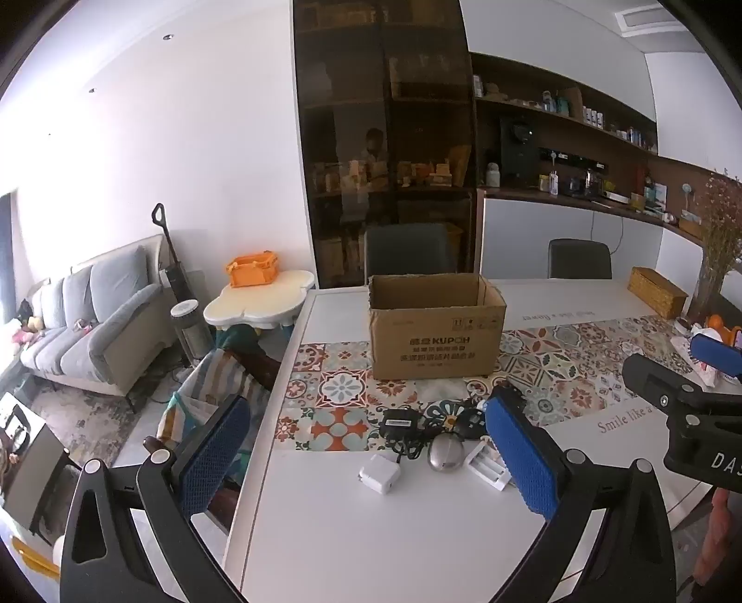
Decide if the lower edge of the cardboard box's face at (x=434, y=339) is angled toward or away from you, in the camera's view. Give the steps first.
Normal (right, down, forward): [-0.05, 0.46, -0.89]
Result: away
